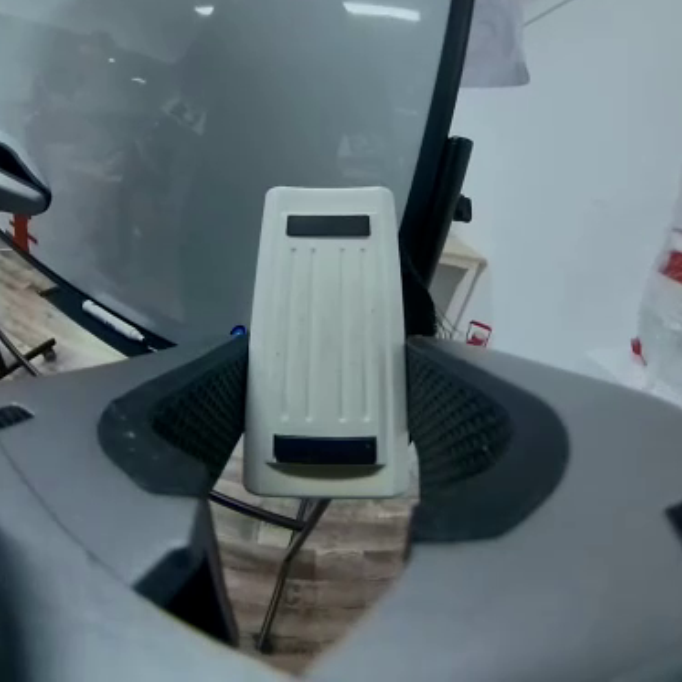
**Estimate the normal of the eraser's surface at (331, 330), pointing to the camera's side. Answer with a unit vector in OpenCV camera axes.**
x=0.03, y=0.00, z=-1.00

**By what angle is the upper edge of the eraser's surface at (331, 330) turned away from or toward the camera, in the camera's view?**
2 degrees away

